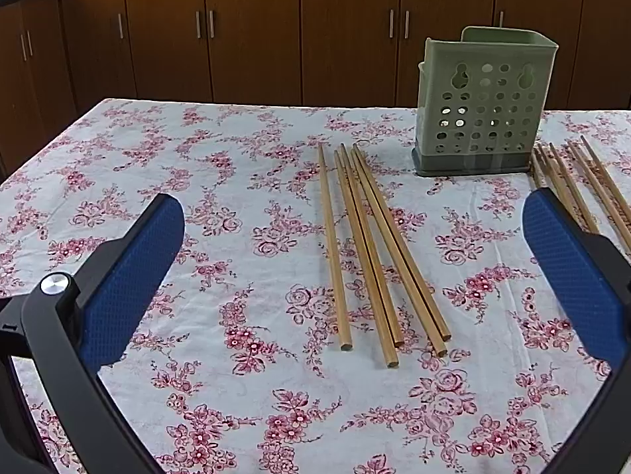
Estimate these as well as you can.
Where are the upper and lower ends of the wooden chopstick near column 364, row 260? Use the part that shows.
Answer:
column 336, row 150 and column 394, row 367
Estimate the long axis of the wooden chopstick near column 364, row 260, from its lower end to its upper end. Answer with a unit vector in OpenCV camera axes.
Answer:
(-0.08, -0.65, 0.76)
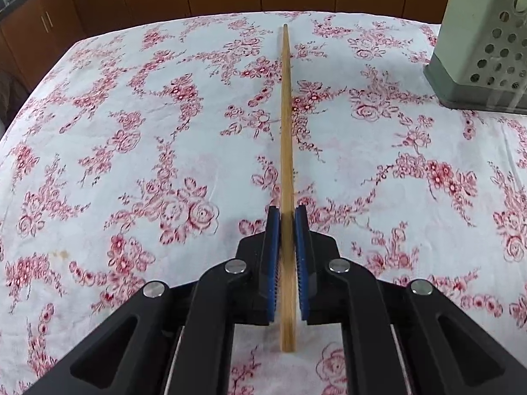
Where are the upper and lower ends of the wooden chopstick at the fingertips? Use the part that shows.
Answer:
column 285, row 24 and column 289, row 351
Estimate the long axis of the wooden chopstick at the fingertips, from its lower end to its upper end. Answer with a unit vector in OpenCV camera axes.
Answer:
(0.04, -0.89, 0.46)
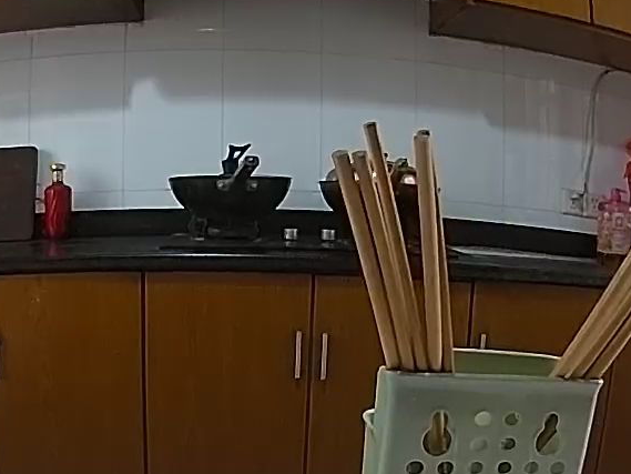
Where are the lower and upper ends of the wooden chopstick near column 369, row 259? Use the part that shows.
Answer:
column 395, row 368 and column 339, row 150
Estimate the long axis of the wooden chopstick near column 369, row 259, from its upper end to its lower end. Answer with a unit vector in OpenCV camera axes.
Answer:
(0.25, 0.86, 0.45)
